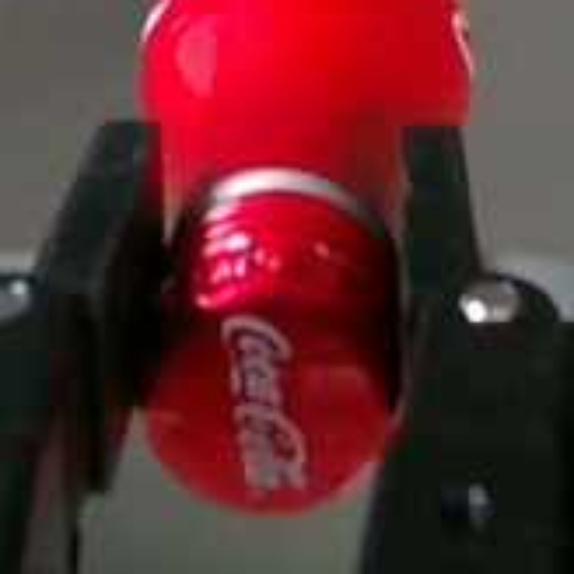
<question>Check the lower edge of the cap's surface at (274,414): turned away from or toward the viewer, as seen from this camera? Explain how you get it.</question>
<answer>Normal (right, down, forward): x=-0.12, y=0.61, z=-0.79
Result: away</answer>
